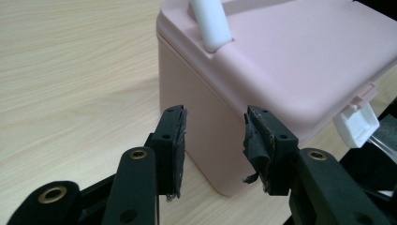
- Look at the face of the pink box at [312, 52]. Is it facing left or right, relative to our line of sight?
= right
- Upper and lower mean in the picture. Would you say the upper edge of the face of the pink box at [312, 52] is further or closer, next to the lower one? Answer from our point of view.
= further
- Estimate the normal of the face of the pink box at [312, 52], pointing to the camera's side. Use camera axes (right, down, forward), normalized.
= x=0.17, y=-0.57, z=-0.81
